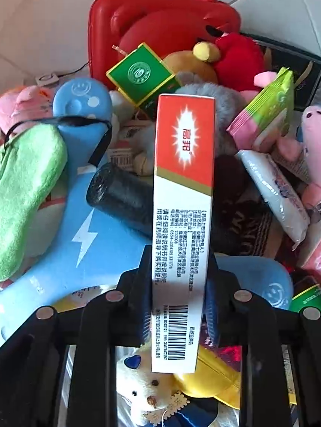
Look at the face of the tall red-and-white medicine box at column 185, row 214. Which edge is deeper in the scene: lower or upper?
The lower edge

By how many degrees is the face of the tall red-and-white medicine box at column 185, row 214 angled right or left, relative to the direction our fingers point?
Left by 2 degrees

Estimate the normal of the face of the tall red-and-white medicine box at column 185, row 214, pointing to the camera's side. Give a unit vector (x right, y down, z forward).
[-0.09, 0.16, -0.98]

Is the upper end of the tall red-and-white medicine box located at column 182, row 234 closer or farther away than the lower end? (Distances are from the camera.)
Closer

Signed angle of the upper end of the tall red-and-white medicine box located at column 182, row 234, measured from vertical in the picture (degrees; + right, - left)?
3

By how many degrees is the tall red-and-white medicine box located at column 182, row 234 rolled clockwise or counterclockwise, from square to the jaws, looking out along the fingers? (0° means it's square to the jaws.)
Clockwise by 2 degrees

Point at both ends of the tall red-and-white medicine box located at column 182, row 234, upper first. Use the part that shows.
column 187, row 93 and column 174, row 374

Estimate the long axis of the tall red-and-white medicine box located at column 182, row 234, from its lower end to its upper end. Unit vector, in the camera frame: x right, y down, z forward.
[0.03, -0.98, -0.18]

